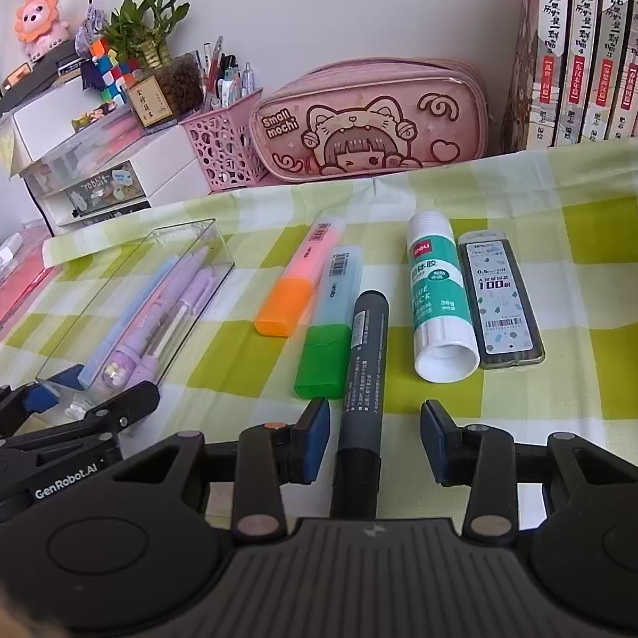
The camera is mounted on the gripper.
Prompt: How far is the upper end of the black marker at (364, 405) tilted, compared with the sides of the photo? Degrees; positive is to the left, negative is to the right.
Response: -3

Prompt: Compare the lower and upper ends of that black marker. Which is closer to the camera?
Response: lower

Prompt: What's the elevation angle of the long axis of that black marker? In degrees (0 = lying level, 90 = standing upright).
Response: 9°

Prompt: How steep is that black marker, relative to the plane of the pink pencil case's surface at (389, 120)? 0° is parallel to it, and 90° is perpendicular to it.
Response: 79°

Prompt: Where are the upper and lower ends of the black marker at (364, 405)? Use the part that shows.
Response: (370, 290) and (357, 520)

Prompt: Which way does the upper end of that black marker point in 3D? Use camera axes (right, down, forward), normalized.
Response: [0.14, -0.59, 0.80]

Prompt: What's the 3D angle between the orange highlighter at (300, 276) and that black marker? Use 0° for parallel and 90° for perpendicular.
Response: 16°

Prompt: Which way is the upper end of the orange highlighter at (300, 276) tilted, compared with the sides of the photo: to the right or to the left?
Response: right

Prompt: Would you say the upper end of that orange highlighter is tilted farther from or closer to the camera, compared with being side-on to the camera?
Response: farther

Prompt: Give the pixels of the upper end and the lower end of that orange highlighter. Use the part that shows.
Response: (333, 214) and (269, 338)

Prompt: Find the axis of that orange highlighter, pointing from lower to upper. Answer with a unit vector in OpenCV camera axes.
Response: [0.30, -0.72, 0.63]

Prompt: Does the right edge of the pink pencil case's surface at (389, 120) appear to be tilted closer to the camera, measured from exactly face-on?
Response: yes

